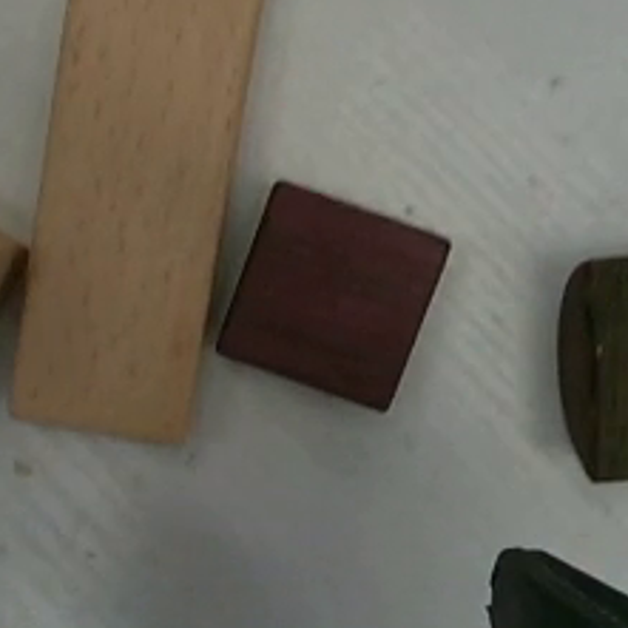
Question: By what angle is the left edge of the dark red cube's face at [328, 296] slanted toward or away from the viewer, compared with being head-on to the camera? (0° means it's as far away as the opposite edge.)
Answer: 4 degrees toward the viewer

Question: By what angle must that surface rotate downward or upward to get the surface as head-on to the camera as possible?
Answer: turn it 6 degrees upward

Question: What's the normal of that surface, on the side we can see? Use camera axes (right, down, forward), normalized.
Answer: [0.05, 0.11, -0.99]

